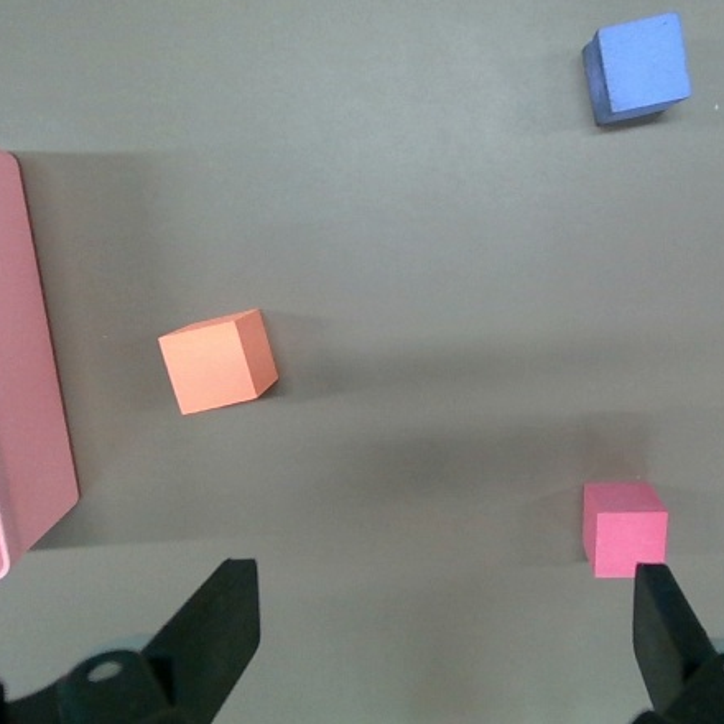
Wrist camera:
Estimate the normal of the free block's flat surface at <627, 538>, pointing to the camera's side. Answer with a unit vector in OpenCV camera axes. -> (-0.20, 0.21, -0.96)
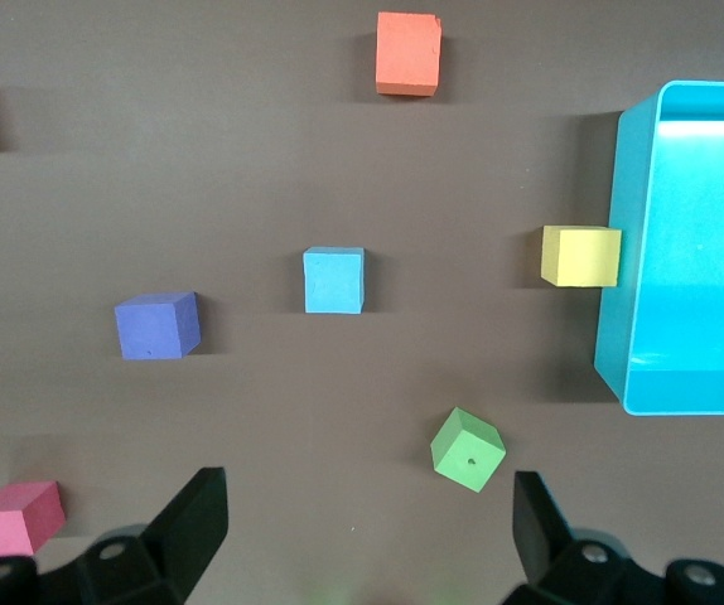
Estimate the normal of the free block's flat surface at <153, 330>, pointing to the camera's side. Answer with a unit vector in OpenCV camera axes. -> (0.01, 0.26, -0.97)
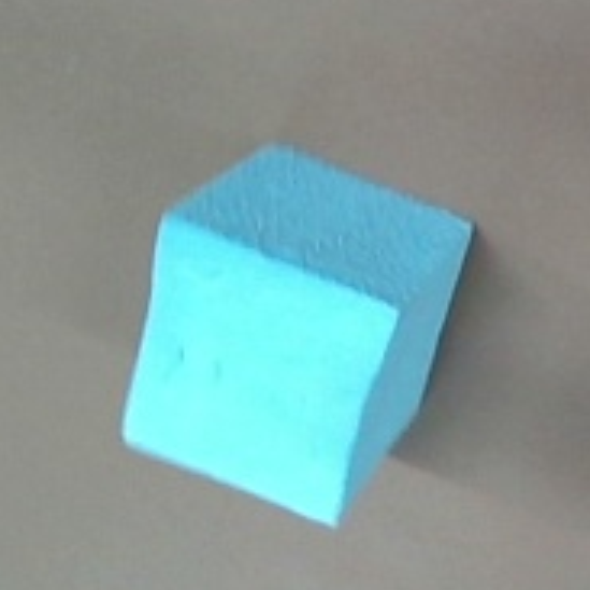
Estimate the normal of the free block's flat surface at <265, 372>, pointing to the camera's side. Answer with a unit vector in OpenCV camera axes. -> (-0.39, 0.36, -0.85)
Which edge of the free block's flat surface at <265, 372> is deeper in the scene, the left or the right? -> The left edge
